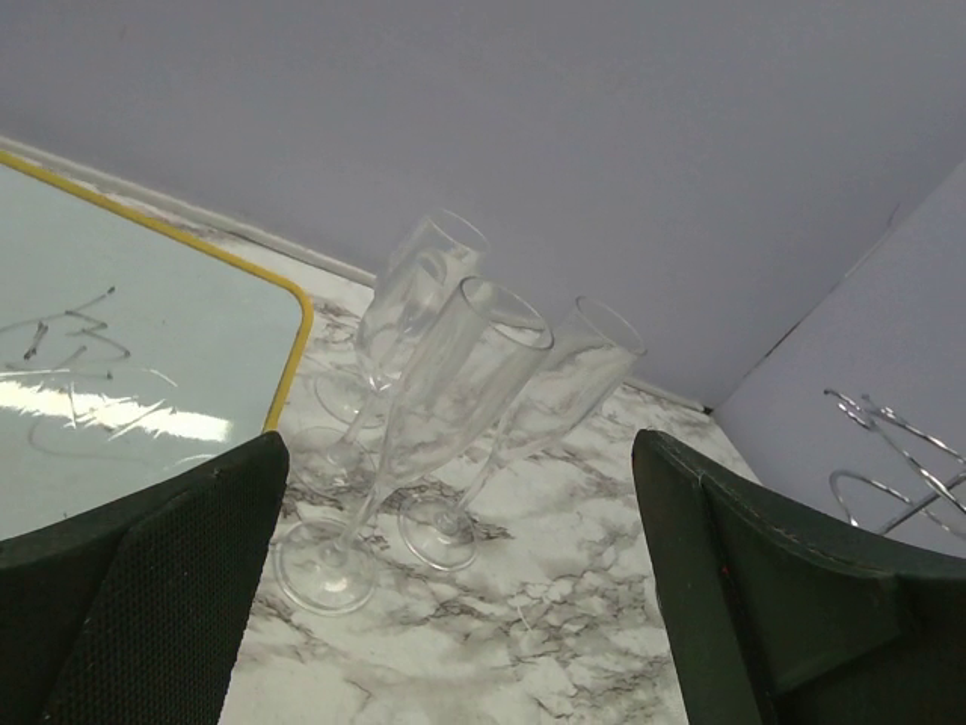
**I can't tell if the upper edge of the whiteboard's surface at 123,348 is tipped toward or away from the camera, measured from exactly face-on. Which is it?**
Away

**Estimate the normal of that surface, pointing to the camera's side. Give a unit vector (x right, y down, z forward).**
[0.52, -0.27, -0.81]

